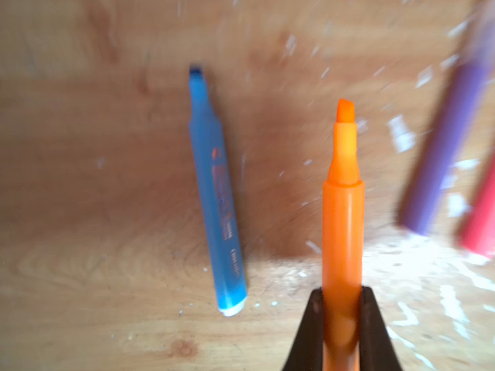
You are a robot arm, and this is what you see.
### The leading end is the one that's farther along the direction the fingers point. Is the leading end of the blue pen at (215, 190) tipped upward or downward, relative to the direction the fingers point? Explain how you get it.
Ends: upper (196, 66); lower (234, 314)
Axis, lower to upper (right, down, forward): [-0.16, -0.98, -0.08]
Fingers: [0.31, -0.50, 0.81]
Result: up

